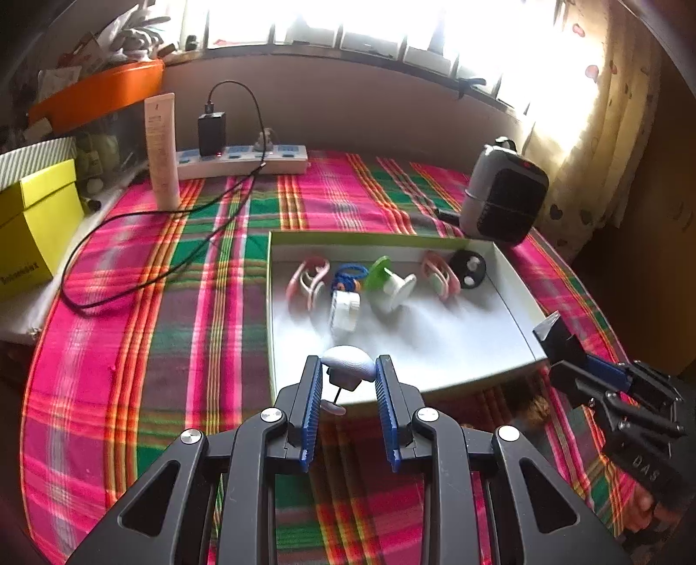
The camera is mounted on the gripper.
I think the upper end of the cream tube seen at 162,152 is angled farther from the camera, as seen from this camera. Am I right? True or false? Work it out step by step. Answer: Ends: upper 161,94; lower 169,210
Axis, lower to upper (right, down, forward): x=0.17, y=-0.75, z=-0.64
Result: False
